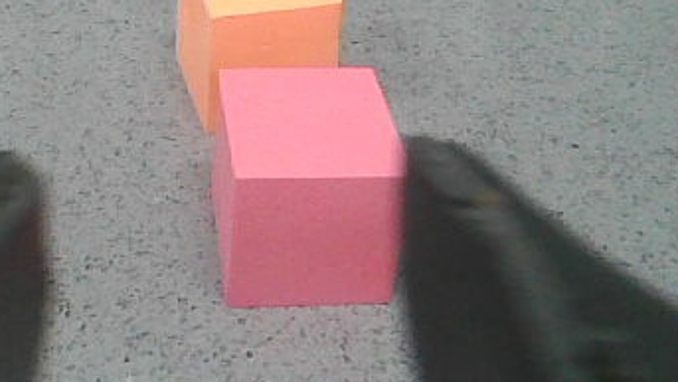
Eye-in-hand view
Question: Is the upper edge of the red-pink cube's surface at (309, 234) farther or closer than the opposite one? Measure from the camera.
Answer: Closer.

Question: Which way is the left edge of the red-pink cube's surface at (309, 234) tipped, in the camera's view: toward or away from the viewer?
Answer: Toward.

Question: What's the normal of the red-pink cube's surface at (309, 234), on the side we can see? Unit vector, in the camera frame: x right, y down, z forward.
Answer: [0.15, 0.68, -0.72]

